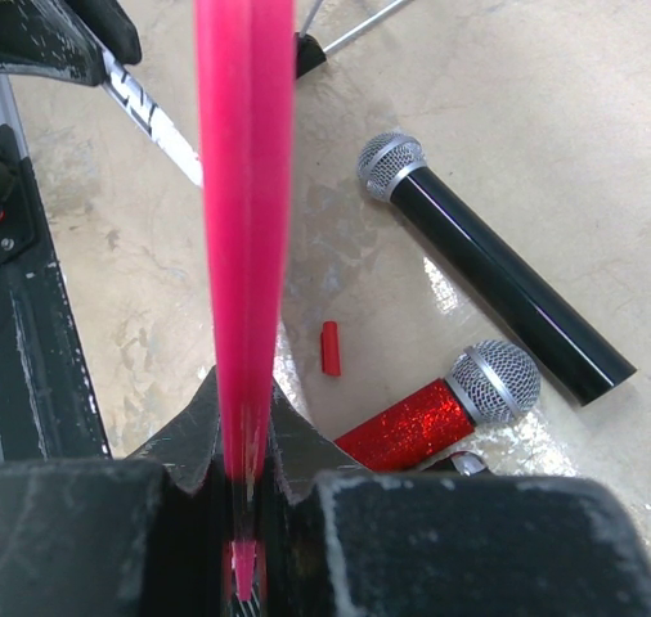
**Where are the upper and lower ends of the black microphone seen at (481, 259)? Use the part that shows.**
(366, 145) and (610, 389)

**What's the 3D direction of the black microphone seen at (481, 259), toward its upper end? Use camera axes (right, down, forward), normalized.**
[-0.56, -0.74, 0.36]

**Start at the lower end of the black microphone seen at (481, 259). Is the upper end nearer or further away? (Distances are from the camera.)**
further away

